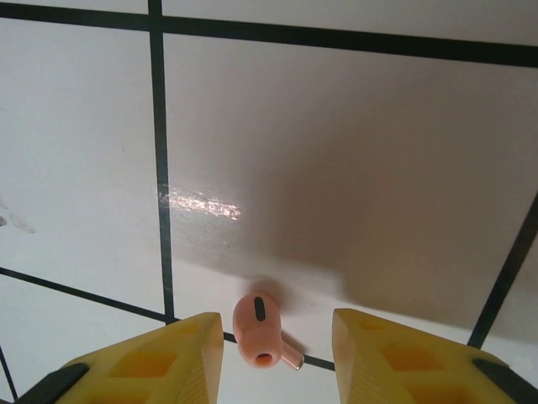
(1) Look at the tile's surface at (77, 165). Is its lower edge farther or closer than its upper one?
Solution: farther
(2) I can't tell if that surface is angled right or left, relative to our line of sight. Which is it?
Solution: left
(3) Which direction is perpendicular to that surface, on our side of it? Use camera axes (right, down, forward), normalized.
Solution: [-0.26, 0.38, -0.89]
